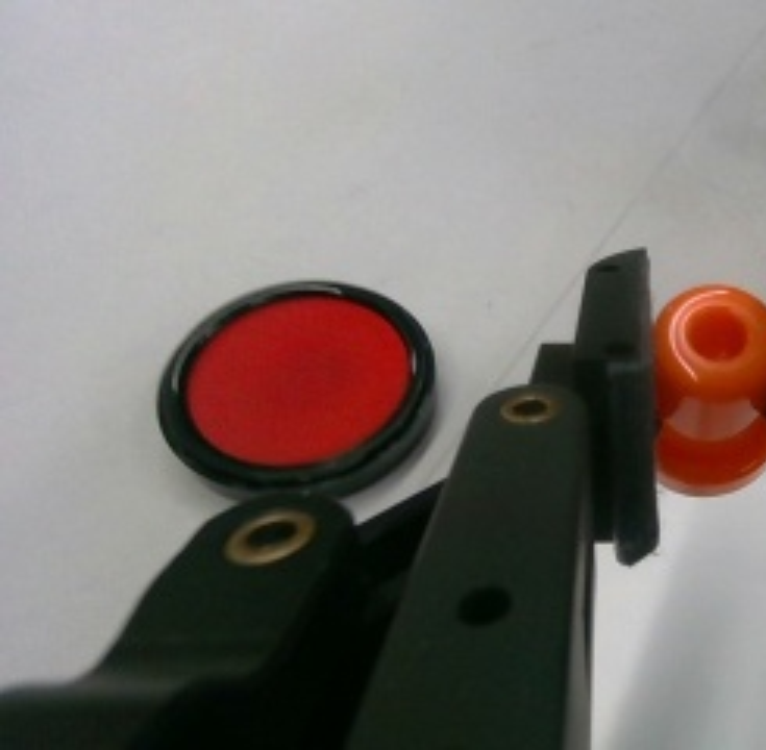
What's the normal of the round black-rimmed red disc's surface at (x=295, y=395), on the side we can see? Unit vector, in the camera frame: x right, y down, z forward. x=-0.13, y=-0.57, z=-0.81
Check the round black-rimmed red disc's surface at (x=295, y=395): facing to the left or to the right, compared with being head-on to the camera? To the left
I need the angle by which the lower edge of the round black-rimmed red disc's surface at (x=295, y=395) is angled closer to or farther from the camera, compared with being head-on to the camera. 34 degrees closer to the camera
